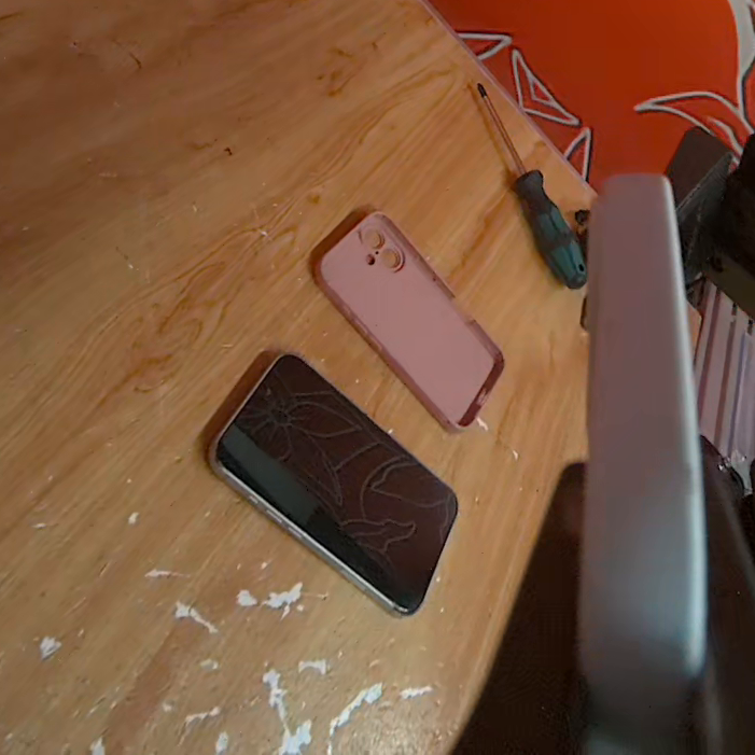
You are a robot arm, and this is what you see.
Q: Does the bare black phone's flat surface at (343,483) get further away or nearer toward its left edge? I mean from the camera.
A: nearer
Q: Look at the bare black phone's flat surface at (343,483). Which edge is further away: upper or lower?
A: upper
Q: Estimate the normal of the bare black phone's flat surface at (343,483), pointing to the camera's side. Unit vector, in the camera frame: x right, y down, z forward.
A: x=0.52, y=-0.32, z=-0.79
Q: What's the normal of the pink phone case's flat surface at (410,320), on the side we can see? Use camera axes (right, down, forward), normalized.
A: x=0.53, y=-0.34, z=-0.78
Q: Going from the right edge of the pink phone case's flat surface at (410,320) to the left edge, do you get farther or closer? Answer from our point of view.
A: closer
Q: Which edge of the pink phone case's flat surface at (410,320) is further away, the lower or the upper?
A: upper
